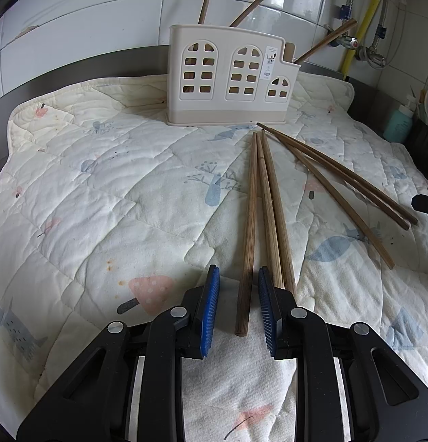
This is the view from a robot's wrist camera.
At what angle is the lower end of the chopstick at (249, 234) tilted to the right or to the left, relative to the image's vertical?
Left by 4 degrees
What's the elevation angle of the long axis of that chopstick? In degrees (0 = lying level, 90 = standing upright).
0 degrees
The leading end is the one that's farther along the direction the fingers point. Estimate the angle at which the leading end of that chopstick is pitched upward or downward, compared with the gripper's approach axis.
Up by 33 degrees
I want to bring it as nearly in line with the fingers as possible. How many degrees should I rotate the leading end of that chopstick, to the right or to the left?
Turn it left by 6 degrees
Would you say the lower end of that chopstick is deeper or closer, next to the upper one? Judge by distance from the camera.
Closer
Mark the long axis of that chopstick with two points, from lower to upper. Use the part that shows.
(242, 336) and (255, 132)
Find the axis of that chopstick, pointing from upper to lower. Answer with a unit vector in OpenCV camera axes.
x=-0.16, y=0.74, z=-0.65
